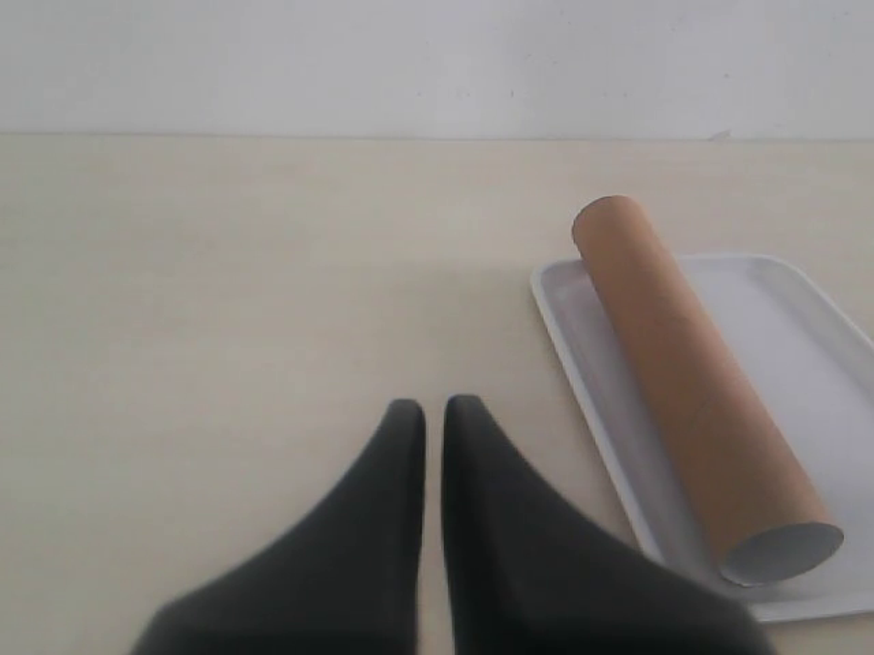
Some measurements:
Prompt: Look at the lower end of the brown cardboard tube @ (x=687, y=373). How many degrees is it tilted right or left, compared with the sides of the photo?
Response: Right by 29°.

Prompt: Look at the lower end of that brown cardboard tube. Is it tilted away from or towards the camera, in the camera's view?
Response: Towards.

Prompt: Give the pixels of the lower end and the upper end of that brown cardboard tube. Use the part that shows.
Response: (x=798, y=574) and (x=594, y=202)

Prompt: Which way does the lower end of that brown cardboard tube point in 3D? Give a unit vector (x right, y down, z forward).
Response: (0.10, 0.67, -0.74)

